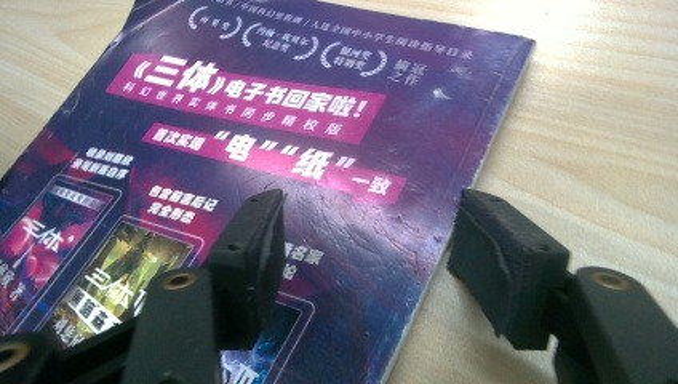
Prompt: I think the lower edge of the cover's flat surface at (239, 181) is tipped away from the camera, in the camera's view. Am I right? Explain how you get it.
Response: Normal (right, down, forward): x=-0.19, y=-0.42, z=-0.89
Result: no

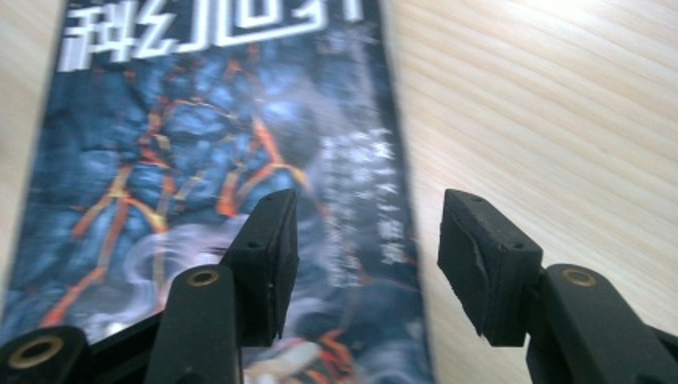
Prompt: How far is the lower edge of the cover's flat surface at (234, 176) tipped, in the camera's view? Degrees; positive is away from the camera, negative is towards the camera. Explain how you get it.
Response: Normal (right, down, forward): x=-0.11, y=-0.28, z=-0.95
Result: -20

